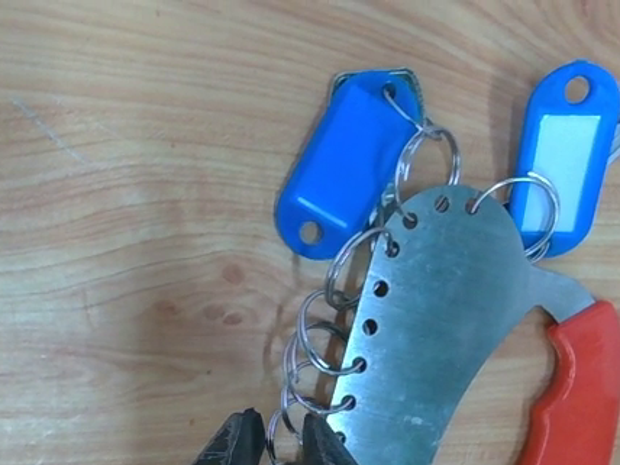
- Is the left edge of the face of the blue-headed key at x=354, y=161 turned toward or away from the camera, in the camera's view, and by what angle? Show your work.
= Normal (right, down, forward): (0.22, 0.01, -0.98)
Result: Toward the camera by 16 deg
